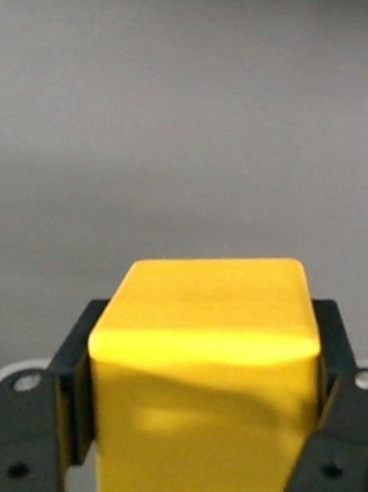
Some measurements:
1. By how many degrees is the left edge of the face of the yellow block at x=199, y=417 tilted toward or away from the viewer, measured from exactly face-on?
9° away.
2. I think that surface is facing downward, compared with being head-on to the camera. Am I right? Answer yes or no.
Yes.
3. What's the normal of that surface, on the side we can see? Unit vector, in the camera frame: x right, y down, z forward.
[-0.15, 0.38, -0.91]
